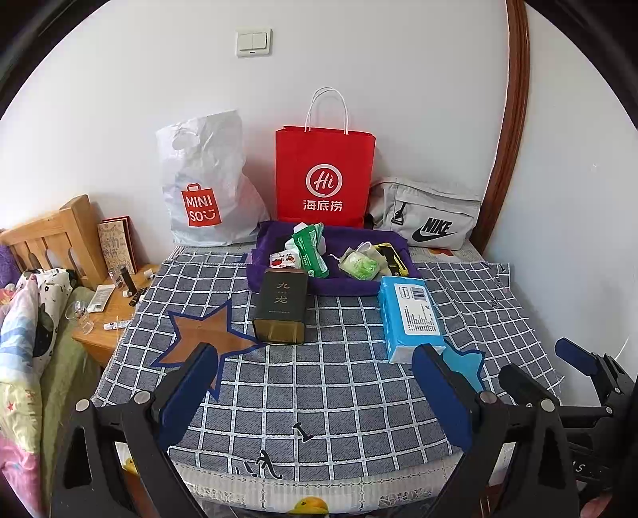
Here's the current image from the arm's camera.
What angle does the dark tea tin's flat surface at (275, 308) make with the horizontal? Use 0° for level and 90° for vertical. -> 2 degrees
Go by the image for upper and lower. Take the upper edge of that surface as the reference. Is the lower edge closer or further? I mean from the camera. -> Closer
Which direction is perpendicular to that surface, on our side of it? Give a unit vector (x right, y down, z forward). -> (0.05, -0.80, -0.60)
